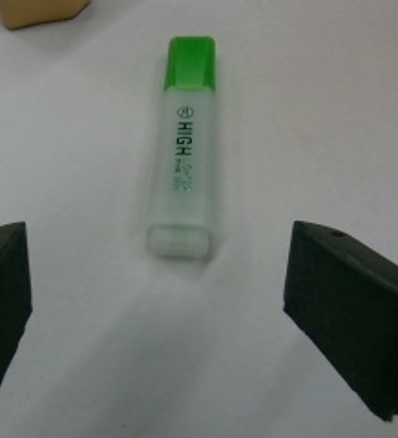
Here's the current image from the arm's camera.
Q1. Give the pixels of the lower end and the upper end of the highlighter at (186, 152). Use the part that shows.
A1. (179, 258) and (193, 37)

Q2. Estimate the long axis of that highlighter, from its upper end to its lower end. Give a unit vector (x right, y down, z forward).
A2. x=-0.04, y=0.88, z=-0.48

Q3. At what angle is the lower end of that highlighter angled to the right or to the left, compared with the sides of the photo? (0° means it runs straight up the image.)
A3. 4° left

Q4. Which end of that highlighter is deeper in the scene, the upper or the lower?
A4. upper

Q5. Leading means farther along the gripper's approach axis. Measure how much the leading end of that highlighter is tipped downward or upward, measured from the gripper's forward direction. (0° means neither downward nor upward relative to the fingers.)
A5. 43° up

